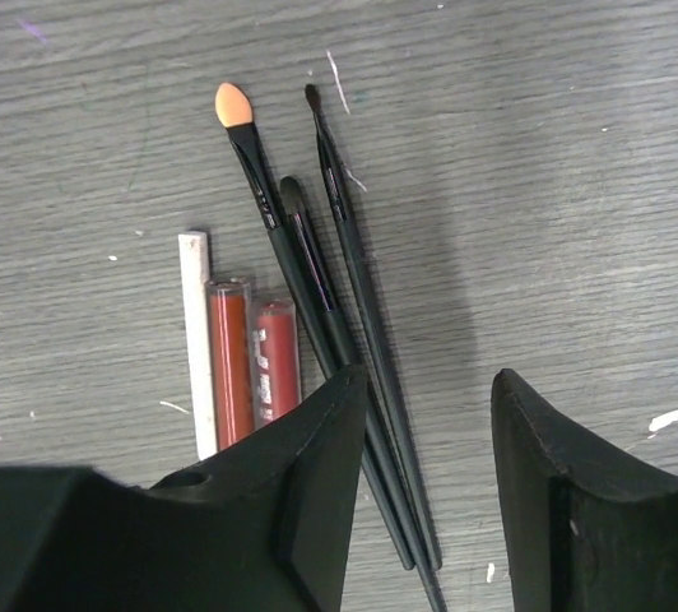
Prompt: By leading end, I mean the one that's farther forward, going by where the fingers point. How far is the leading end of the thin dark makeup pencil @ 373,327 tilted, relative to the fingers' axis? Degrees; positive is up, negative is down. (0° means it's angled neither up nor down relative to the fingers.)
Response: 56

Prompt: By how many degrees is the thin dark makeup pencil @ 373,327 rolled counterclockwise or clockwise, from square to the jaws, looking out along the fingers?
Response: counterclockwise by 15°

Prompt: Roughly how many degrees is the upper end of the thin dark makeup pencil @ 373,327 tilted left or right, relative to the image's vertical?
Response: left by 15°

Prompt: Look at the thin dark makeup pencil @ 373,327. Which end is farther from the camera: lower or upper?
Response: lower

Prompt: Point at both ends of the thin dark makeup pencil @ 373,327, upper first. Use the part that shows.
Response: 309,84 and 438,569

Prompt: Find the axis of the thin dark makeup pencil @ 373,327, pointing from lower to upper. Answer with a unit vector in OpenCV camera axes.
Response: (-0.26, -0.94, -0.22)

